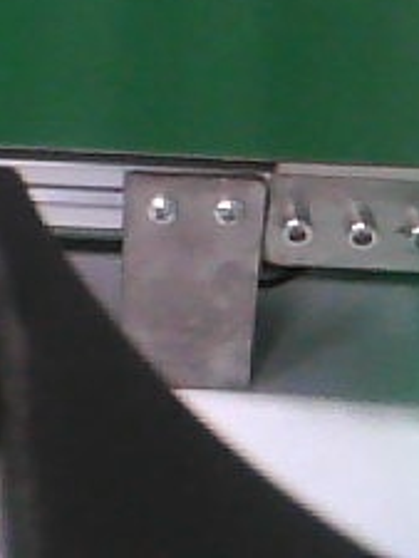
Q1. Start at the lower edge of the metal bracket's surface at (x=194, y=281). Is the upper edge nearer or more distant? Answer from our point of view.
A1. nearer

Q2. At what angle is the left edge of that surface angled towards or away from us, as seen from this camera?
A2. 4 degrees towards us

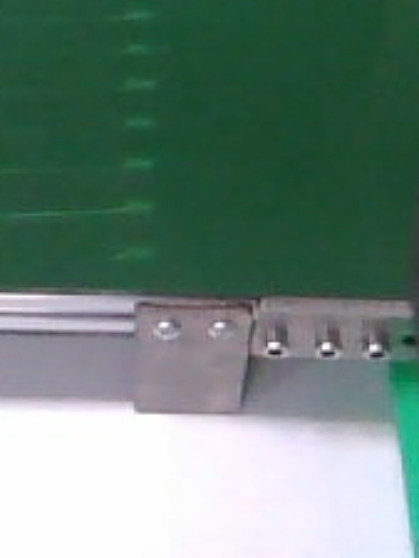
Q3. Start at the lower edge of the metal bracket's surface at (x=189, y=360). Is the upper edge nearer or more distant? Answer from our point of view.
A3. nearer

